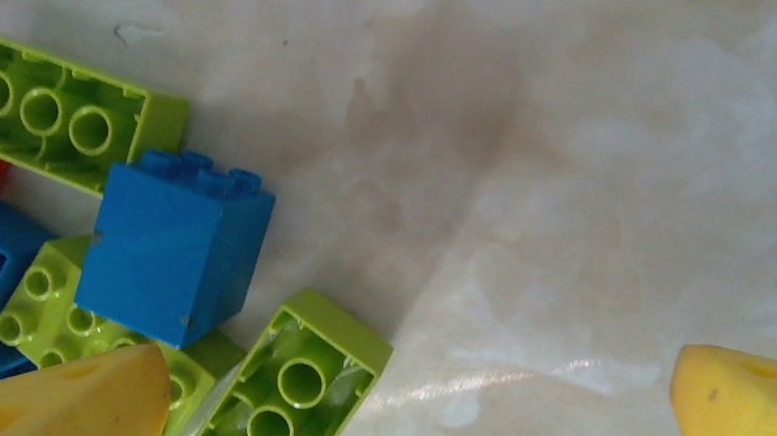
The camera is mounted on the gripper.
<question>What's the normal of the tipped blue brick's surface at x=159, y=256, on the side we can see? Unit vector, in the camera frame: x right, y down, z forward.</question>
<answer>(-0.17, 0.11, -0.98)</answer>
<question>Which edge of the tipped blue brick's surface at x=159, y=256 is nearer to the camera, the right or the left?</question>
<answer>the right edge</answer>
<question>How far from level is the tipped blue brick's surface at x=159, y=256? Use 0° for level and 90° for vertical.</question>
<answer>1 deg</answer>
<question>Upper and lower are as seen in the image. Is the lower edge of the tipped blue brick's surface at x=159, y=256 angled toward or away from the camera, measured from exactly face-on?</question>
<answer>away from the camera</answer>
